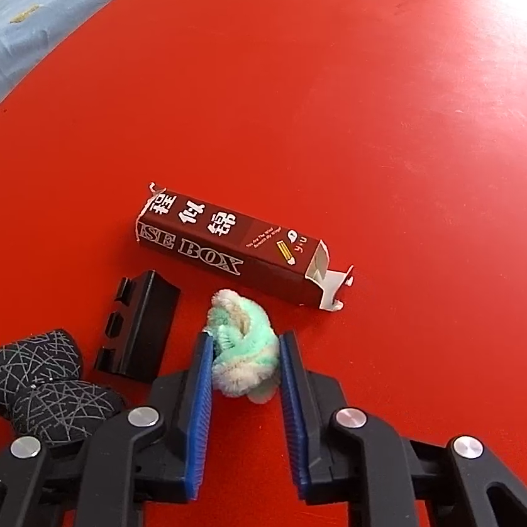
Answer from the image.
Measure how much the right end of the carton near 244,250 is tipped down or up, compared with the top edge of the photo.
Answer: 22 degrees down
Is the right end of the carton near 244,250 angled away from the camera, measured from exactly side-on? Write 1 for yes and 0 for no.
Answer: 0
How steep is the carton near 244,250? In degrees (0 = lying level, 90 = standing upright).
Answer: 1 degree
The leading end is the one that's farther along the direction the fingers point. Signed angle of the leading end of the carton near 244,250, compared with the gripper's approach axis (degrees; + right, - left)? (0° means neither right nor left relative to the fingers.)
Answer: -64
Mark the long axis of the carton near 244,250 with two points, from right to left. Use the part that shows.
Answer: 349,292 and 139,207
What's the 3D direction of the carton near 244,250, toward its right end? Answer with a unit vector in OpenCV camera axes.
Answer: (0.89, 0.36, -0.29)
